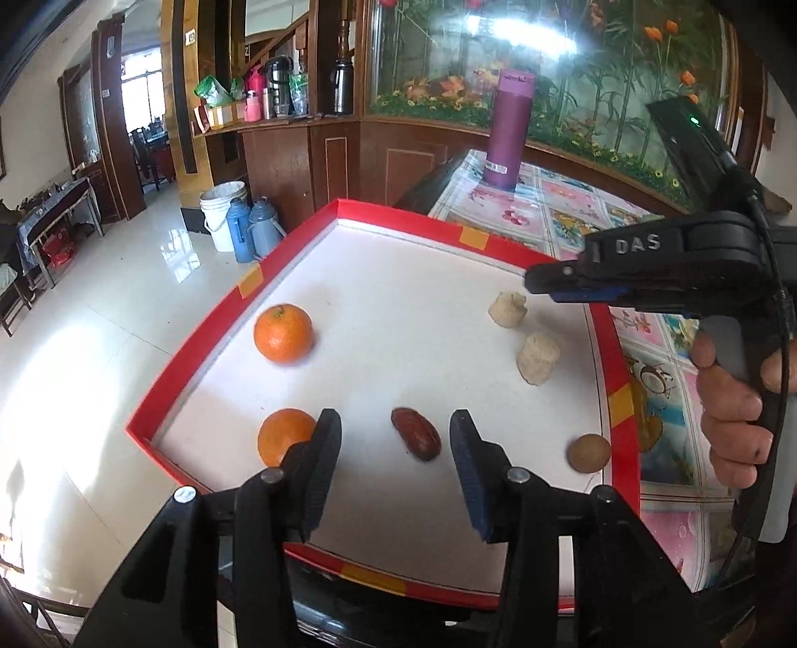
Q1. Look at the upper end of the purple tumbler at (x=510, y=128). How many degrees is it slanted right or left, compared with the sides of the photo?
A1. right by 10°

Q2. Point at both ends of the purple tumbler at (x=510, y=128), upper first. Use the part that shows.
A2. (x=519, y=70) and (x=498, y=187)

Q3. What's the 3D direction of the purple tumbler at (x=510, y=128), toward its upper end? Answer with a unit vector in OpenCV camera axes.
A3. x=0.06, y=-0.71, z=-0.70

